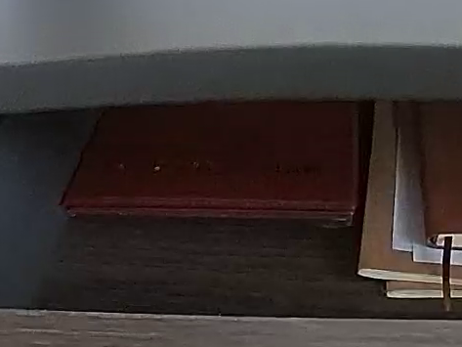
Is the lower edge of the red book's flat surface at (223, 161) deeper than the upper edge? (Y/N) N
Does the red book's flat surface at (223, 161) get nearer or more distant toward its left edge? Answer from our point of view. More distant
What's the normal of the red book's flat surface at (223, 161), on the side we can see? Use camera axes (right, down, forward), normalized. x=-0.10, y=-0.78, z=-0.62
